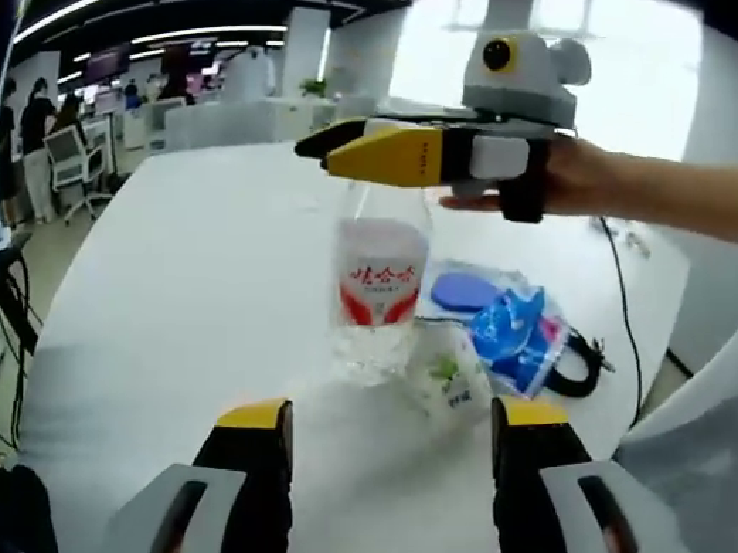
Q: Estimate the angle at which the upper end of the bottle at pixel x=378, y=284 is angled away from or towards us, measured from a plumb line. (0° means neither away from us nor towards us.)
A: 3 deg away from us
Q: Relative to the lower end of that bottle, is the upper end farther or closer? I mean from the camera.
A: closer
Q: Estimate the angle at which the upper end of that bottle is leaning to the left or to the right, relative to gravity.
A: 6 deg to the left
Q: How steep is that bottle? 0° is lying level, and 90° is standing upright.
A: 83 deg
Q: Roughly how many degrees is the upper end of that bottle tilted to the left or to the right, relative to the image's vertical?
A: 5 deg to the right
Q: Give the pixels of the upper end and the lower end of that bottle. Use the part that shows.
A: x=386, y=184 and x=370, y=384
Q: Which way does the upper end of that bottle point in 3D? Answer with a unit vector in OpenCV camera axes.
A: [0.05, -0.85, -0.53]
